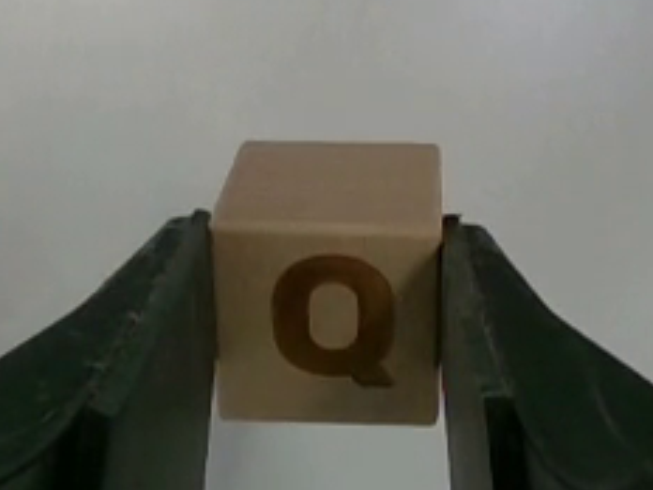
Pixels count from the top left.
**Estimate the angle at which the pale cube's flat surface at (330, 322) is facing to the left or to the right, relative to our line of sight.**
Left by 5°.

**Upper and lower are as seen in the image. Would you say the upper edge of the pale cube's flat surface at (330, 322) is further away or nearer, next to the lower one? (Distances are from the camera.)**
Nearer.

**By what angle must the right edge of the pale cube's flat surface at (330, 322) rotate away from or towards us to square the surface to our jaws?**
Turn it away from us by 3°.

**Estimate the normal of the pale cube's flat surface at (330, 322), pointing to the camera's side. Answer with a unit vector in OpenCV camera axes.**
(-0.08, 0.40, -0.91)

